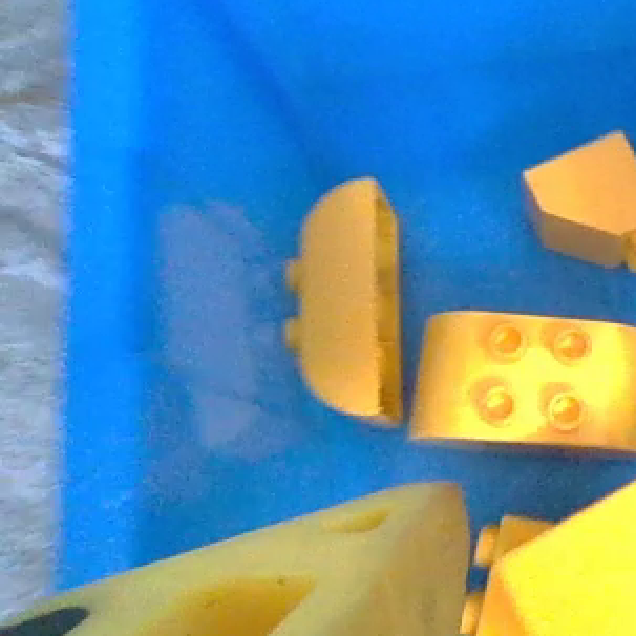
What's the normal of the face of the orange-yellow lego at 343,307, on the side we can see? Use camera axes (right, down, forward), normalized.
[-0.25, -0.23, -0.94]
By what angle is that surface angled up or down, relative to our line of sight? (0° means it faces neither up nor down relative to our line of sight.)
up by 15 degrees
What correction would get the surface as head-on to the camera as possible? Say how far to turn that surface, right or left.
turn it right by 14 degrees
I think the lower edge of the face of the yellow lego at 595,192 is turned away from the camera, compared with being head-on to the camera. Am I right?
no
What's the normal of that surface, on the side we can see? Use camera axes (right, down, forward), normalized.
[-0.25, -0.22, -0.94]
